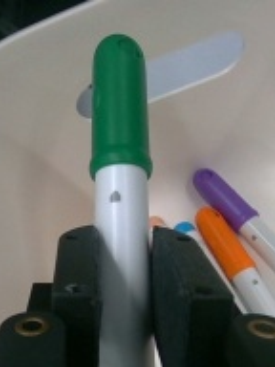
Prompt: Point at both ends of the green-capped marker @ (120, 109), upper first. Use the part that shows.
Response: (119, 34) and (121, 177)

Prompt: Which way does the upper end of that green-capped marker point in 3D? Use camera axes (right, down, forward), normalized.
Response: (-0.03, -0.90, 0.43)

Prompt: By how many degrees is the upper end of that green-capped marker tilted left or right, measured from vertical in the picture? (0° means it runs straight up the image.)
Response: left by 1°

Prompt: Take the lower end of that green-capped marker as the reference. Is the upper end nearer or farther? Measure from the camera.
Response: farther

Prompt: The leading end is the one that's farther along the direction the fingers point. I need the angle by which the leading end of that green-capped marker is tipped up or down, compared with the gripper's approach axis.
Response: up by 53°

